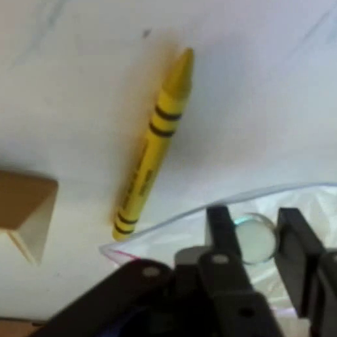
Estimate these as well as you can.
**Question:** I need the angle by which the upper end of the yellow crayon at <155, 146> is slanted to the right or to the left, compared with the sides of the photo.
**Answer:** right by 21°

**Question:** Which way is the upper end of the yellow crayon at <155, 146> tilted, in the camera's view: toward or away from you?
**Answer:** toward

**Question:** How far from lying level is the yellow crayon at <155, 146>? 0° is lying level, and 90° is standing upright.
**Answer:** 1°

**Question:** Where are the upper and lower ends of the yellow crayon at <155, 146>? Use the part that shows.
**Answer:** <191, 49> and <119, 241>

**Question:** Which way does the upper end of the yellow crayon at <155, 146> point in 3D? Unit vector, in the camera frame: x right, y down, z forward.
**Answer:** [0.28, -0.66, -0.70]

